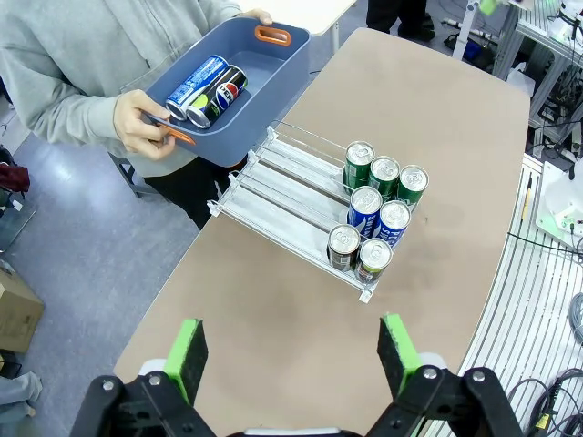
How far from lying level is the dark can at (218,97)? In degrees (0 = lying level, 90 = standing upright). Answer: 2°
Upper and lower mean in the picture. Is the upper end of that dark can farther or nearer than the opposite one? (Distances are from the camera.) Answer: farther
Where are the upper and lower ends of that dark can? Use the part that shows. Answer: (243,72) and (193,123)
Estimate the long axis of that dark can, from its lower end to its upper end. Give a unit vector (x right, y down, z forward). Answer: (0.53, -0.78, 0.33)
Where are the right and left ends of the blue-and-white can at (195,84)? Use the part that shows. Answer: (223,58) and (168,111)
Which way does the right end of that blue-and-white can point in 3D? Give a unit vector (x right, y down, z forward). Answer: (0.55, -0.78, 0.28)
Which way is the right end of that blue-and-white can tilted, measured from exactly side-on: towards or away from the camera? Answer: away from the camera
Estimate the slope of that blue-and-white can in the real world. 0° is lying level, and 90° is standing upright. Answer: 0°
